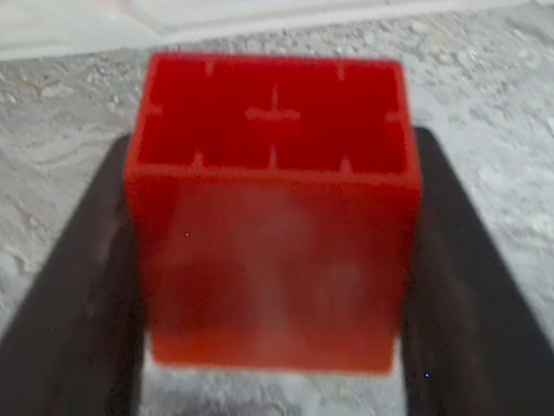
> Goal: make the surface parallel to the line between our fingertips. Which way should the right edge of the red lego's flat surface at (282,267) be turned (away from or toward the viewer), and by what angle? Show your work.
Normal (right, down, forward): (-0.02, 0.80, -0.60)
Line between the fingertips: (1.00, -0.01, 0.01)
Result: turn it away from the viewer by 2 degrees
